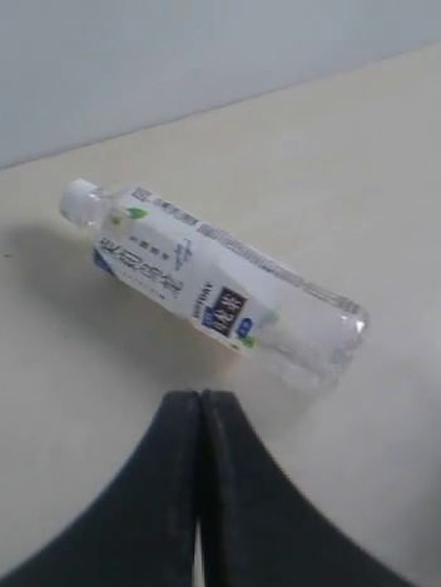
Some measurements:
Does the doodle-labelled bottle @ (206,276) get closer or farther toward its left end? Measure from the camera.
Farther

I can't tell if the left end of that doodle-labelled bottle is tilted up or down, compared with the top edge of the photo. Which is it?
Up

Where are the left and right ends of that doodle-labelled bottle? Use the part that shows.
(65,192) and (349,362)

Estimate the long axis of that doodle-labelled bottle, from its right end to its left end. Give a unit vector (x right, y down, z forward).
[-0.85, -0.51, 0.16]

